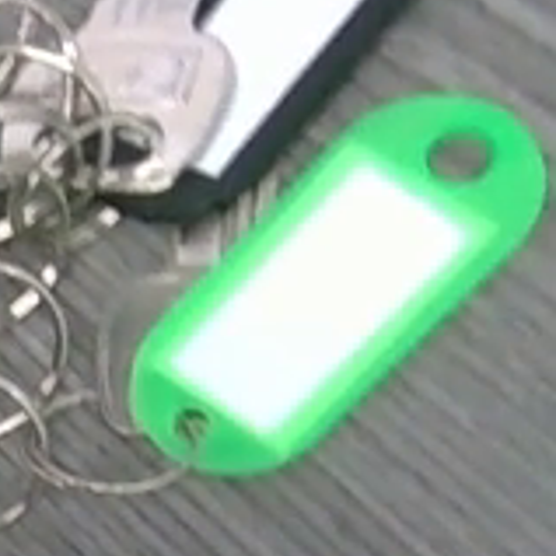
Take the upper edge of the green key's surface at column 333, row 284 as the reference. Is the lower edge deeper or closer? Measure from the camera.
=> closer
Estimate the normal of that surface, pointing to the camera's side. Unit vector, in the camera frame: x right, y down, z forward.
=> [0.09, -0.36, -0.93]
